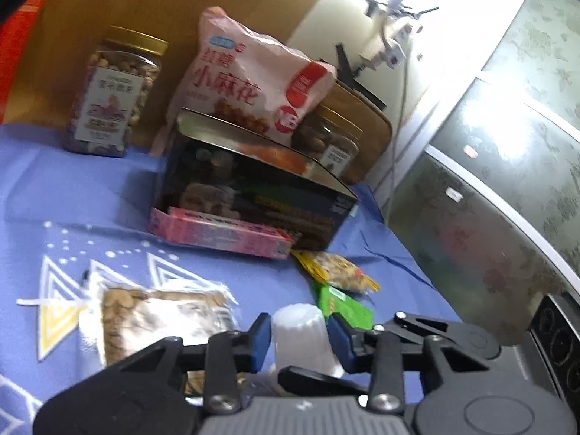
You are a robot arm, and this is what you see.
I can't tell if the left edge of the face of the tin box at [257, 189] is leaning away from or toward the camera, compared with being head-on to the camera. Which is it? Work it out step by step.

Normal (right, down, forward): [0.38, 0.52, -0.76]
Result: Toward

